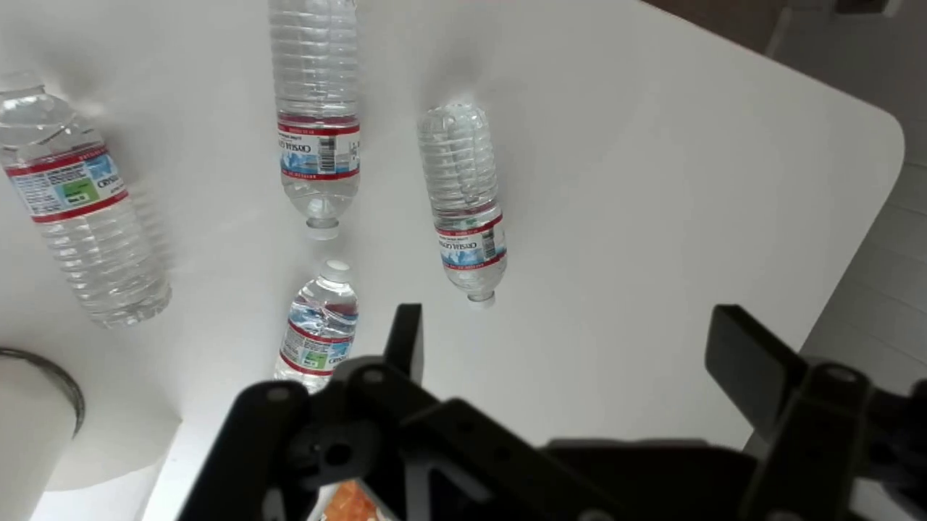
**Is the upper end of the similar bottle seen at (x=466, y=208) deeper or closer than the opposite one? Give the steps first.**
Ends: upper (x=447, y=105); lower (x=484, y=308)
Axis, lower to upper (right, down, forward): [-0.17, -0.89, -0.43]
Result: closer

